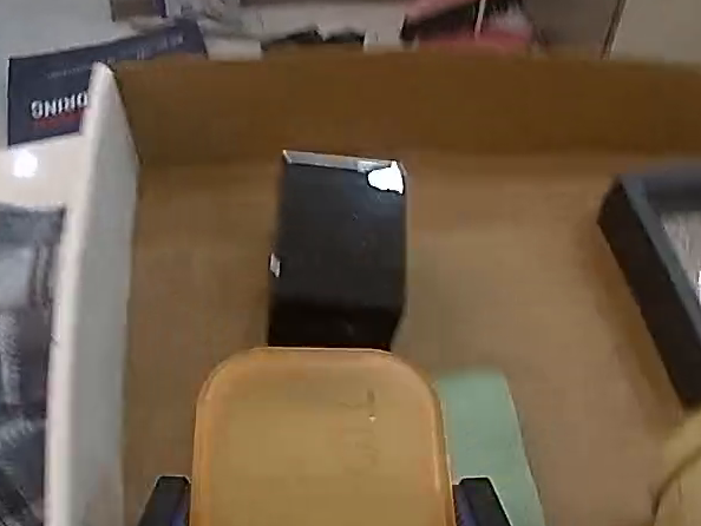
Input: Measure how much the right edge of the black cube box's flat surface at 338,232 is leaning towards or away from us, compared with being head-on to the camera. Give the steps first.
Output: Normal (right, down, forward): (0.10, -0.53, -0.84)
Result: Away by 6 degrees
